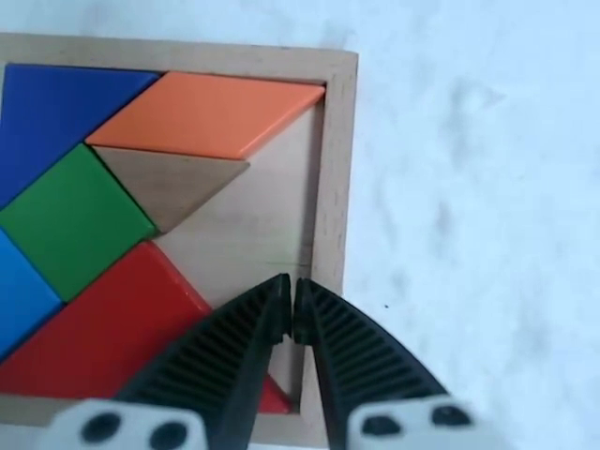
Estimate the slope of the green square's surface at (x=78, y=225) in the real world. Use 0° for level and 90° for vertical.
1°
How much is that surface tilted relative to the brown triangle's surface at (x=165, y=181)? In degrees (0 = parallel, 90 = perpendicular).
2°
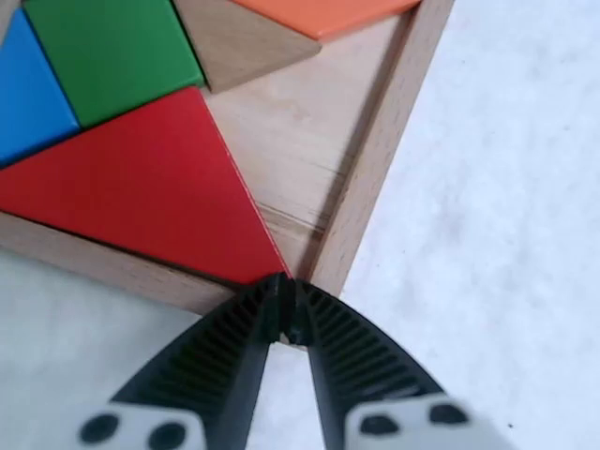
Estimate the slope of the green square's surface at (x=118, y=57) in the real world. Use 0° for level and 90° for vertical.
3°
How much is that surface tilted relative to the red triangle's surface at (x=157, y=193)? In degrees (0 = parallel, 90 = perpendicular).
2°
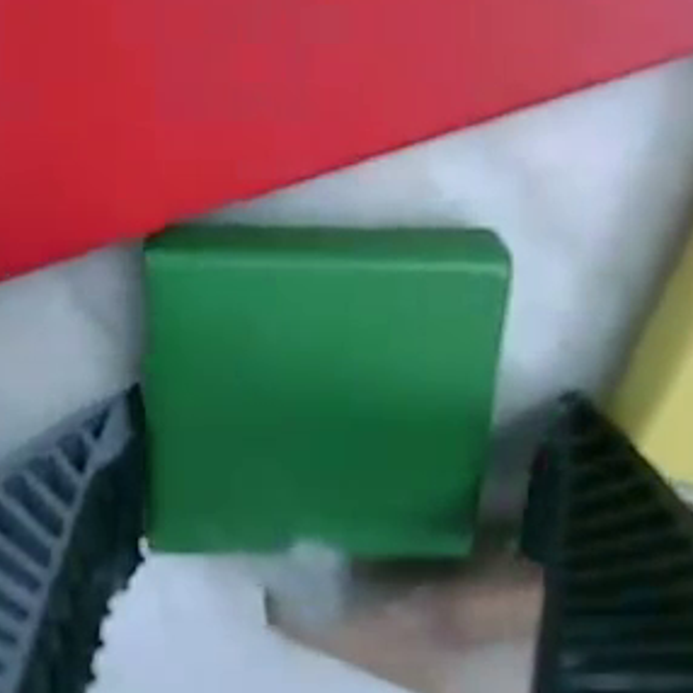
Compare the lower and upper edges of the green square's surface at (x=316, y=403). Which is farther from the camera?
lower
